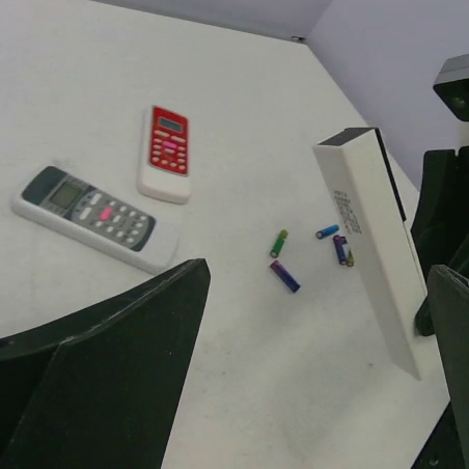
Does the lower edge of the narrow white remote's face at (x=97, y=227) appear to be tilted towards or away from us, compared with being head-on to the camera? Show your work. Normal (right, down, forward): (0.47, -0.50, -0.73)
Result: towards
